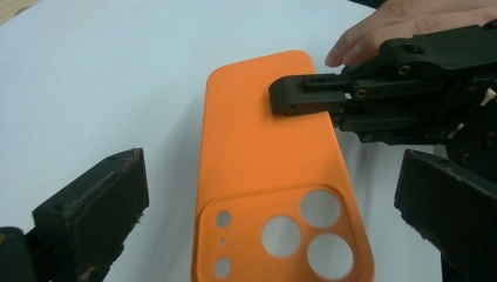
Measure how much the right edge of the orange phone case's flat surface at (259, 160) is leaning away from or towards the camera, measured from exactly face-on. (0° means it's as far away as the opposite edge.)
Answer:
towards the camera by 8 deg
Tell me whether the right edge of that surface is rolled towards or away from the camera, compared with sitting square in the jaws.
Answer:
towards the camera
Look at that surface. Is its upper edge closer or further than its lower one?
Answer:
further
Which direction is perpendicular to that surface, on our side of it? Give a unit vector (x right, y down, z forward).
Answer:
x=-0.15, y=-0.61, z=-0.78
